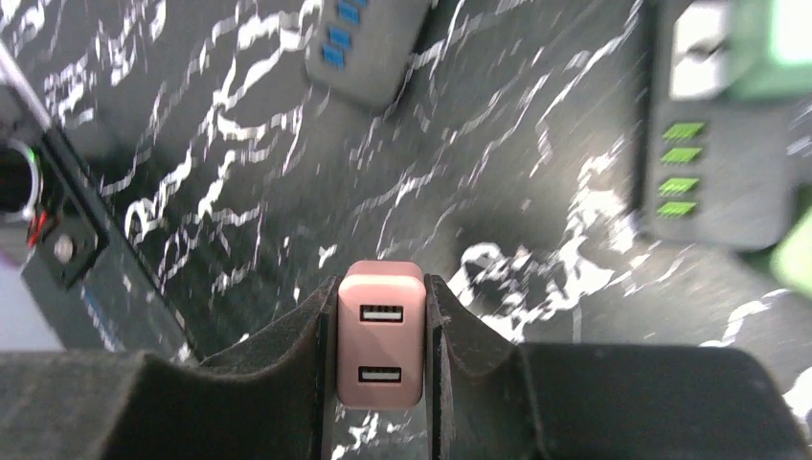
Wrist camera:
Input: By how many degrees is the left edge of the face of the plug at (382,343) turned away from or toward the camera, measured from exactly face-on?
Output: Away by 4 deg.
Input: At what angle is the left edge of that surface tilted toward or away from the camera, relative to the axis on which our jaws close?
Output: Away by 2 deg.
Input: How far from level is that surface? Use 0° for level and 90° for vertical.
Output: 20 deg.
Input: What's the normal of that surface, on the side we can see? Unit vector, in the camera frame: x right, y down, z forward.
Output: [-0.02, 0.06, -1.00]
